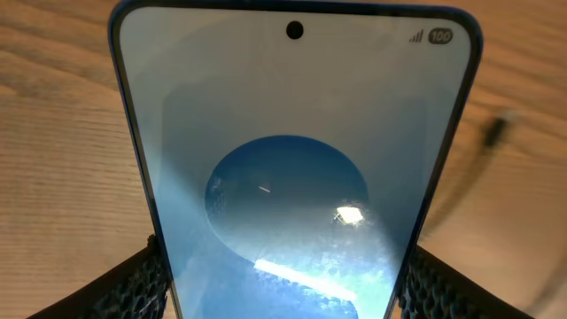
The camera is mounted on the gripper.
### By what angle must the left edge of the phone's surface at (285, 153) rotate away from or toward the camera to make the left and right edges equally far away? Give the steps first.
Normal (right, down, forward): x=-0.03, y=0.45, z=-0.89
Result: Turn it 1° toward the camera.

